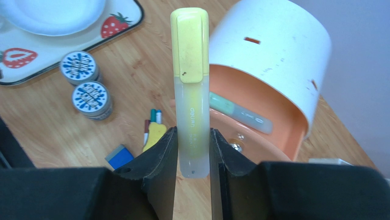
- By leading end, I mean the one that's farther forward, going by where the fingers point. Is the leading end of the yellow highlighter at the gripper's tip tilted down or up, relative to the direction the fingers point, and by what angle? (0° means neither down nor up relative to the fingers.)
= Up by 59°.
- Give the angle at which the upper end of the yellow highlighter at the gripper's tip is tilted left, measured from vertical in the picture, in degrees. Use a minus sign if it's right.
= 2
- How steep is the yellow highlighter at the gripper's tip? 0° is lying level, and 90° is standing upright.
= 31°.
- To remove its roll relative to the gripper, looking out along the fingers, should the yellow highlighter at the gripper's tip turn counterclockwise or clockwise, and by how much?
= Turn it clockwise by 2°.
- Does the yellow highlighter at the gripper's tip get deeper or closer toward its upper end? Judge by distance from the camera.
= Closer.
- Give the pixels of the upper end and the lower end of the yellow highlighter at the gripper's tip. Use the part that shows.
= (x=188, y=7) and (x=195, y=178)
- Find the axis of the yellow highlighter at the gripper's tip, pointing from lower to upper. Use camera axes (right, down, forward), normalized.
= x=-0.04, y=-0.94, z=-0.34
